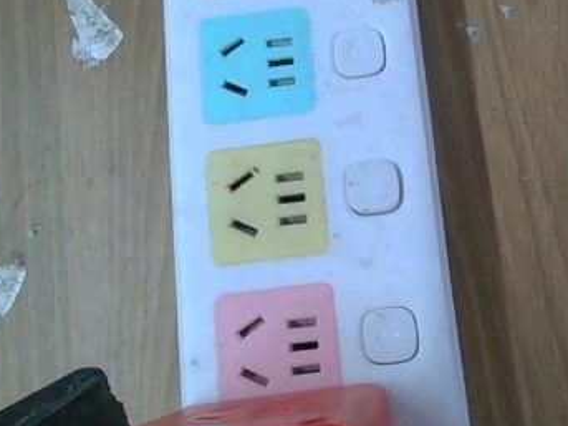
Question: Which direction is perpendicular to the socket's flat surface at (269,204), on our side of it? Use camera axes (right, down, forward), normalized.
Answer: [-0.22, -0.14, -0.97]

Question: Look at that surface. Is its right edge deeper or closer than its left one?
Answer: Closer.

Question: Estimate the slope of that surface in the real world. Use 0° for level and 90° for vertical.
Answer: 0°.

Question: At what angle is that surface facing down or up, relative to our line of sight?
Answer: Up by 9°.

